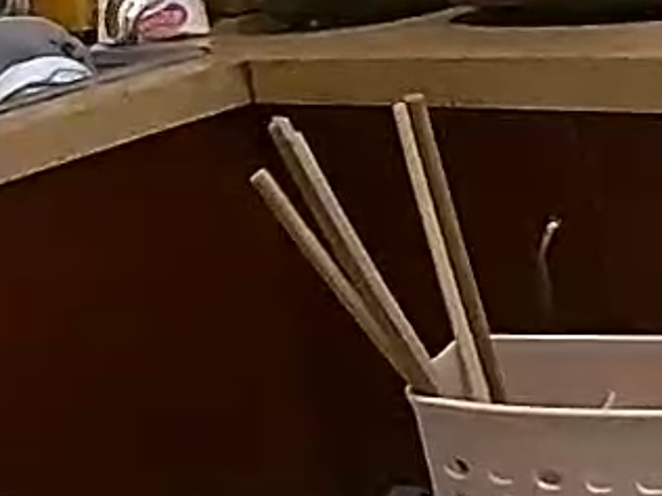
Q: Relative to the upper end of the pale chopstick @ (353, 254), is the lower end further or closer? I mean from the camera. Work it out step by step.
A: Ends: lower (434, 390); upper (277, 115)
Axis, upper to lower (right, down, forward): (0.49, 0.83, 0.26)
Result: Further
